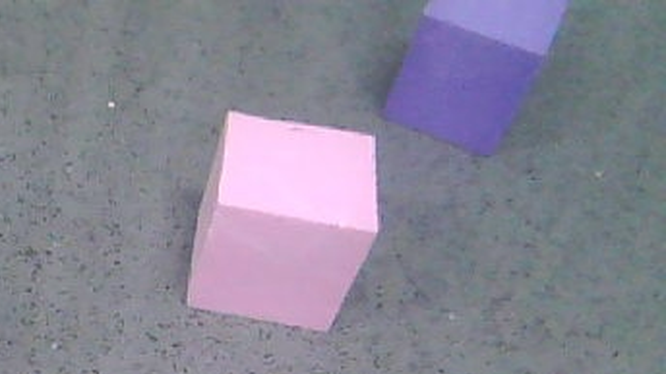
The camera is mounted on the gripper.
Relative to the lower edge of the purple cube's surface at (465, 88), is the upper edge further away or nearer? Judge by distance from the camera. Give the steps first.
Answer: Normal (right, down, forward): x=-0.30, y=0.53, z=-0.79
Result: Nearer.
